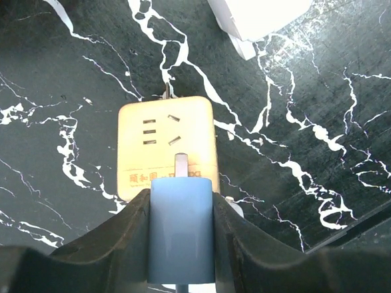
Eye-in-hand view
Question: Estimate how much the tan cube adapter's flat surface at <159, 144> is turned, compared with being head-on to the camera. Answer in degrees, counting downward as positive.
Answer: -11

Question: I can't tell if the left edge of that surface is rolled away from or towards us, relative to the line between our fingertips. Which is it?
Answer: away

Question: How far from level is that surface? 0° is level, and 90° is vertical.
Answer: 36°

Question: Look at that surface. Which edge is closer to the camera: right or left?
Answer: right

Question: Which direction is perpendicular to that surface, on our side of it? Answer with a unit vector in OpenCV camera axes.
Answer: [-0.12, -0.18, -0.98]

